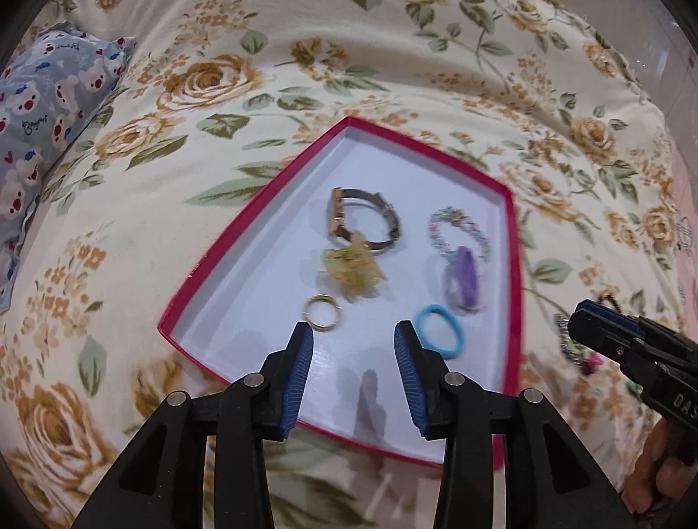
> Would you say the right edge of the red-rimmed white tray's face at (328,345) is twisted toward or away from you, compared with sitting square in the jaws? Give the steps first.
Normal (right, down, forward): (0.18, -0.54, -0.82)
Line between the fingertips: (1.00, 0.01, 0.00)
Result: Away
